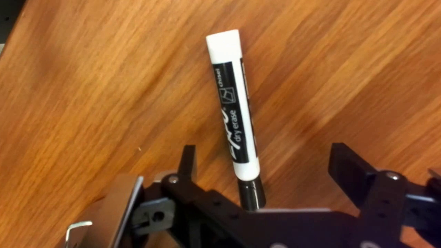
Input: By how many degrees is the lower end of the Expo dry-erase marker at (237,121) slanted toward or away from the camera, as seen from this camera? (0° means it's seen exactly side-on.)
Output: 23 degrees away.
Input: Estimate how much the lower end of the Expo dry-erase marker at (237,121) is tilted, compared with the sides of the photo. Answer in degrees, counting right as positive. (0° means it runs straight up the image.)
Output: 10
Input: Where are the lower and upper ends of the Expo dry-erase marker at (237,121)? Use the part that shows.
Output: (252,210) and (222,31)
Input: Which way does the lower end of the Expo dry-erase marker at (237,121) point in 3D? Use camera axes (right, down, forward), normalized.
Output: (0.18, 0.92, 0.34)
